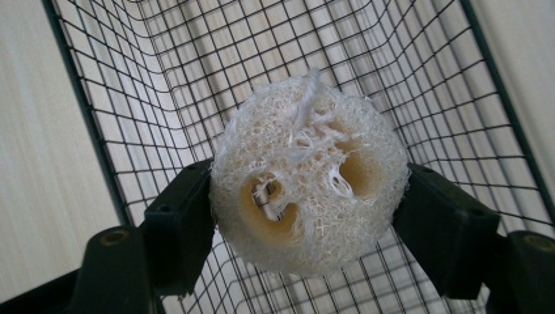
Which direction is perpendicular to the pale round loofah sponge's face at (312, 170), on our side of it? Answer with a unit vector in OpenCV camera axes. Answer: [0.06, 0.11, -0.99]
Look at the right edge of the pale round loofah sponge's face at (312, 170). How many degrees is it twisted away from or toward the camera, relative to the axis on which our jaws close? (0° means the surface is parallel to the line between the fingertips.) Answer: away by 3 degrees
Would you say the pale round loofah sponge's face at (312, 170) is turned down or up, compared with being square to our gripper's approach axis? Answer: up
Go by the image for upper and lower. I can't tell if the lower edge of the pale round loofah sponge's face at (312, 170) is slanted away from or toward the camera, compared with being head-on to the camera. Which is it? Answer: away
